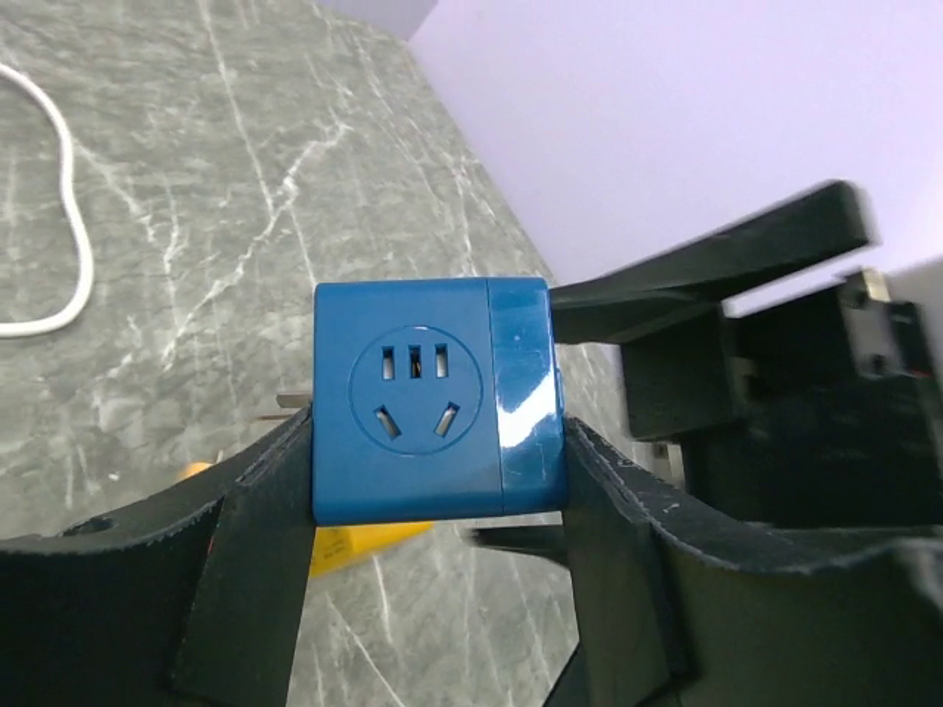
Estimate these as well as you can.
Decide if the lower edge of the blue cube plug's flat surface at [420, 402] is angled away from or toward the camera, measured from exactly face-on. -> toward the camera
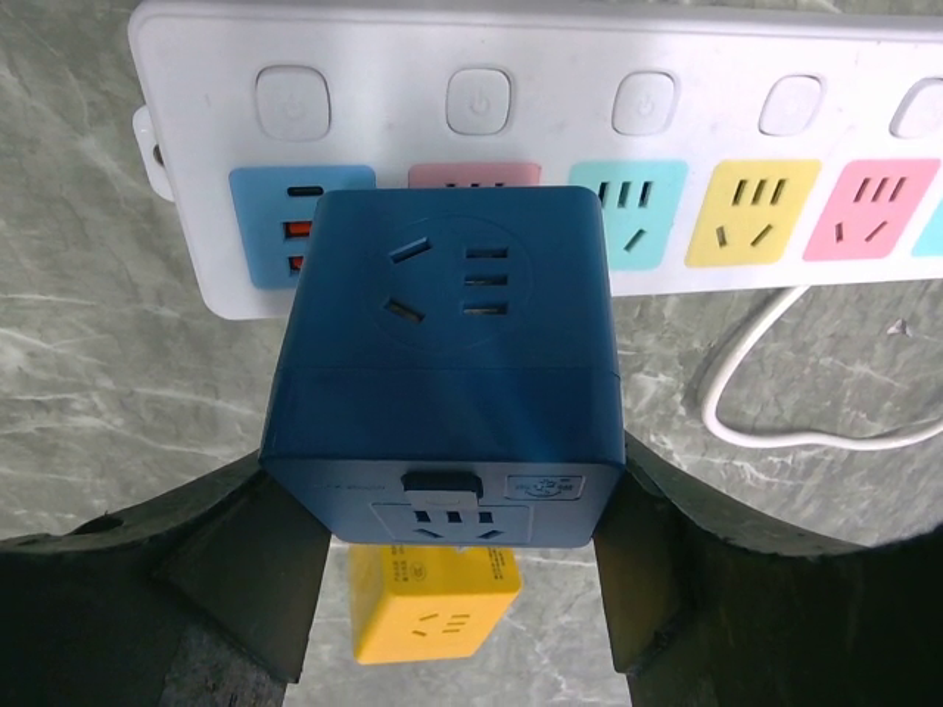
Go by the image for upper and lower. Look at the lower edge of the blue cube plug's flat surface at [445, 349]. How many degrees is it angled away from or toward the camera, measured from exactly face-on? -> 29° toward the camera
